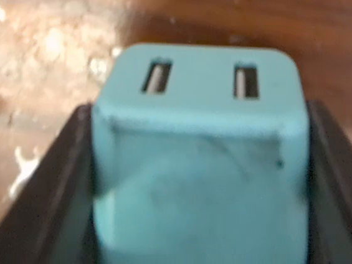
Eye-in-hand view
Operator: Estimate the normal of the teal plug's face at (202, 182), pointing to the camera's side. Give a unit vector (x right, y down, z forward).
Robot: (-0.10, 0.49, -0.86)
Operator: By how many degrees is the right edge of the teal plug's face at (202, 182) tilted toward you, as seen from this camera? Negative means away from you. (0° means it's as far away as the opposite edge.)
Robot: 3
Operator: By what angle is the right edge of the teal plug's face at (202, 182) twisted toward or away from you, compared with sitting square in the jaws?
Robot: 5 deg toward me
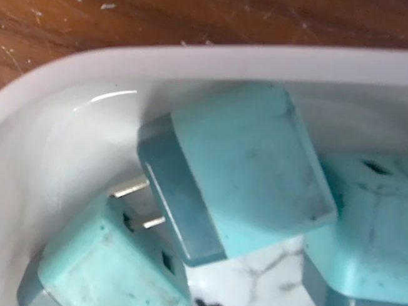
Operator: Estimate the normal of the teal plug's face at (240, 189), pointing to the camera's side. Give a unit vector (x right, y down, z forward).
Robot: (0.18, 0.28, -0.94)
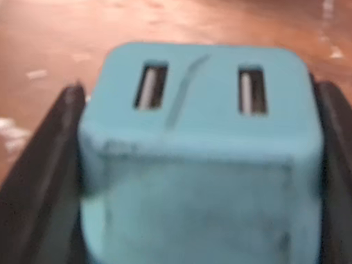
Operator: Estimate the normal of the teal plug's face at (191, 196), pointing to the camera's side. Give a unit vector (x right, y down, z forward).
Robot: (-0.09, 0.66, -0.75)
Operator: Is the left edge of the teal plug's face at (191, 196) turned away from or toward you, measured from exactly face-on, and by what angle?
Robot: 5 deg away from me
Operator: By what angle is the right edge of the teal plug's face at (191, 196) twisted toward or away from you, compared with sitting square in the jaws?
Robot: 5 deg toward me
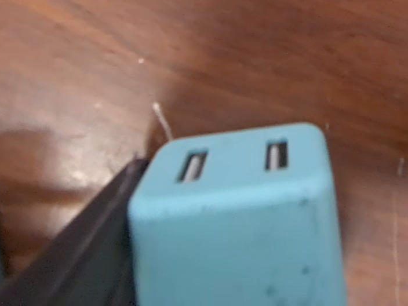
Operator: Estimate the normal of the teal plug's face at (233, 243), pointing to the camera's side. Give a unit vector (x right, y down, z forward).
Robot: (-0.16, 0.42, -0.89)
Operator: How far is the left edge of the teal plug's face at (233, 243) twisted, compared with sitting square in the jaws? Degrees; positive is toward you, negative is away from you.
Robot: 1
